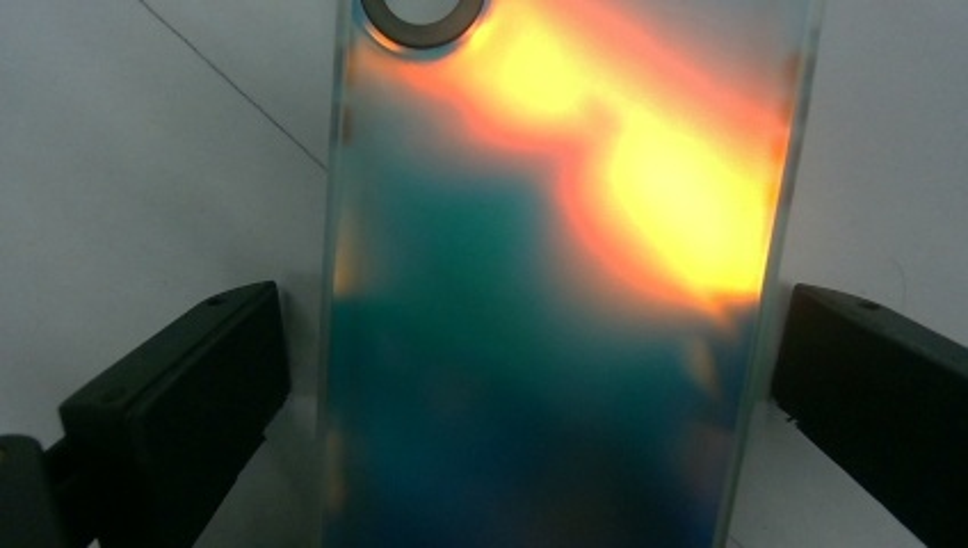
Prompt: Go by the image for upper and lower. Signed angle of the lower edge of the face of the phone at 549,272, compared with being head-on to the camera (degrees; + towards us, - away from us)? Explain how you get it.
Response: Normal (right, down, forward): (-0.02, 0.15, -0.99)
Result: -9

